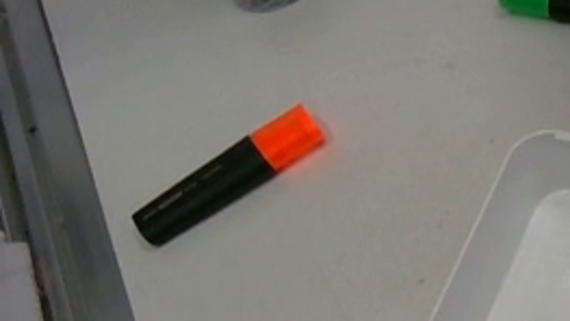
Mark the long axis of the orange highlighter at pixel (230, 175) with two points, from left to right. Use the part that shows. (141, 234) and (314, 120)
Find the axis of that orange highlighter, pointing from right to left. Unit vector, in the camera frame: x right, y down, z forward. [-0.80, 0.59, 0.04]
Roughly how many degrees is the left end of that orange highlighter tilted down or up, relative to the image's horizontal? Down by 33 degrees.
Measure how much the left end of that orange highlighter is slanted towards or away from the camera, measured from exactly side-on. Away by 5 degrees.
